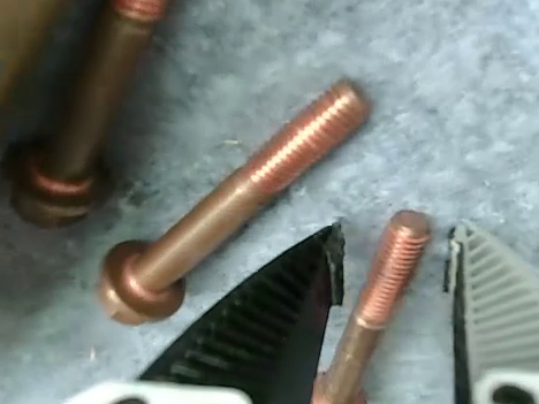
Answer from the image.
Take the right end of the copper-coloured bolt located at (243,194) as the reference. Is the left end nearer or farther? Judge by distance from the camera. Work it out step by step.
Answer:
Ends: left (108,313); right (360,91)
Axis, right to left (right, down, forward): x=-0.66, y=0.57, z=0.50
Result: Farther
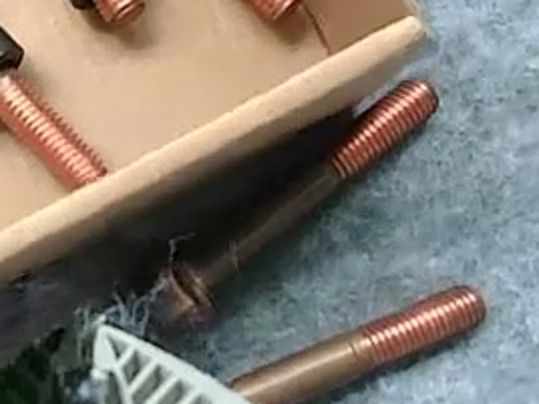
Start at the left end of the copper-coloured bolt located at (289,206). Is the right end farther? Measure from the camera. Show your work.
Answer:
Ends: right (434,90); left (152,316)
Axis, left to right (right, down, forward): x=0.75, y=-0.61, z=0.24
Result: Yes
